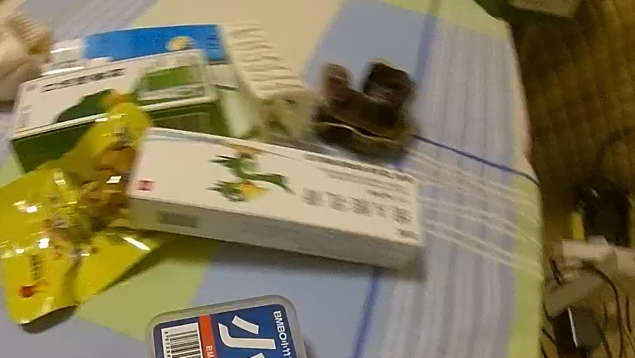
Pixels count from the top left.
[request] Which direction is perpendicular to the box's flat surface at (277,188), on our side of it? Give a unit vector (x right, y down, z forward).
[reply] (0.26, -0.54, -0.80)
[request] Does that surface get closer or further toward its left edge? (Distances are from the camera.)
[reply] closer
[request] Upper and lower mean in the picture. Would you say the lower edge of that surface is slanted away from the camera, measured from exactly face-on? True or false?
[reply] false
